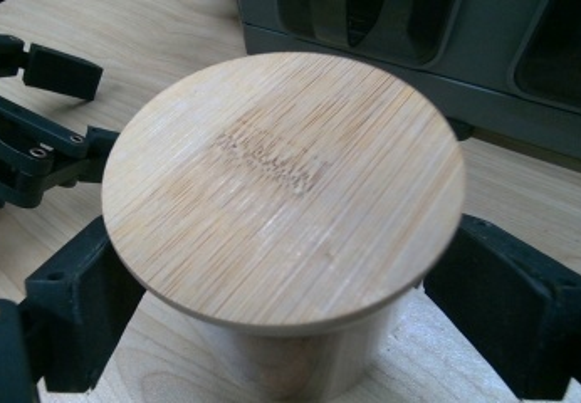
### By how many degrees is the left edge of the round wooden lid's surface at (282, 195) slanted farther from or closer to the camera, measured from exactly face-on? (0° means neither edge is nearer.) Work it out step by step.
Normal (right, down, forward): [-0.05, -0.57, -0.82]
Result: farther from the camera by 5°

